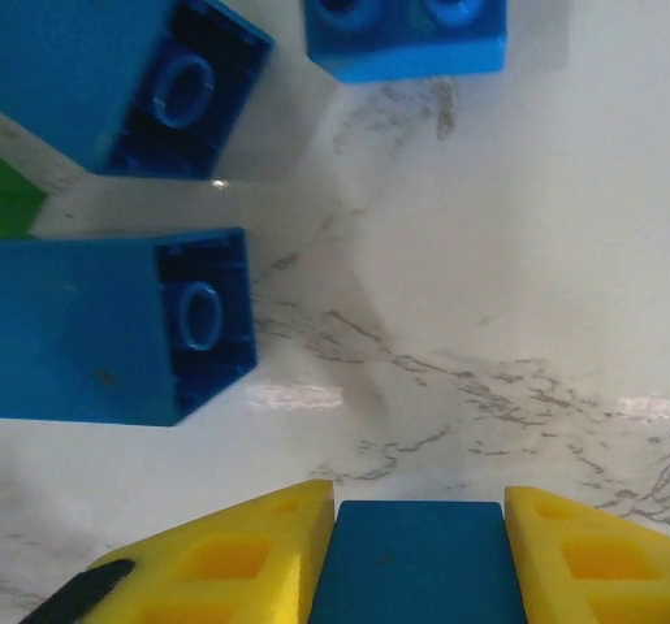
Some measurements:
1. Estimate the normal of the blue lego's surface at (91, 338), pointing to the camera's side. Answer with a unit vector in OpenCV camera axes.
x=-0.27, y=0.22, z=-0.94
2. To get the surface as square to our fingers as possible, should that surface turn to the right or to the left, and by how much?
Turn it 6° right
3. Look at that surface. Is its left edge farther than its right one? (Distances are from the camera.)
Yes
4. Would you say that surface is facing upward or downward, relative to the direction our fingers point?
Up
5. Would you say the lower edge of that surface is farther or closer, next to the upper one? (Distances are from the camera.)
Farther
